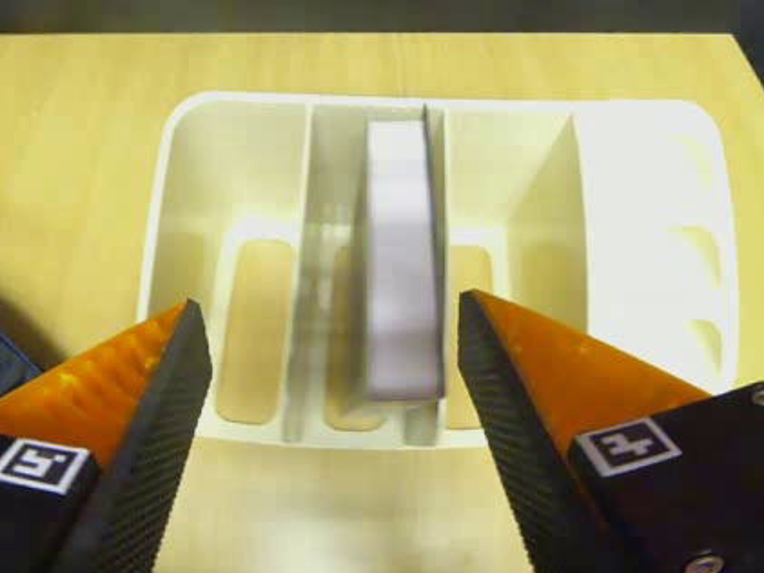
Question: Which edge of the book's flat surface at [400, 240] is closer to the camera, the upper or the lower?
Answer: lower

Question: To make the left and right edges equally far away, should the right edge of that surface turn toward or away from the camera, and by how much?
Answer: turn it 4 degrees toward the camera

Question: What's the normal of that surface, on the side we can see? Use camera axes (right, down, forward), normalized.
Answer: [0.04, -0.27, -0.96]

